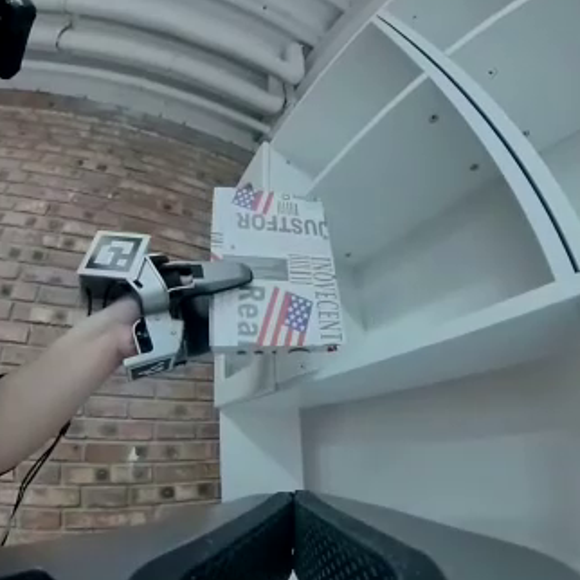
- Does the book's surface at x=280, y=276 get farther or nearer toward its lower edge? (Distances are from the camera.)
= Nearer.
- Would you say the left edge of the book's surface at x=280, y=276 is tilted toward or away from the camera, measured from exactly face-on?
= Toward.
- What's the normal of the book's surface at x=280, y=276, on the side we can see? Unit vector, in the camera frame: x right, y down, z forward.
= x=0.26, y=-0.46, z=-0.85
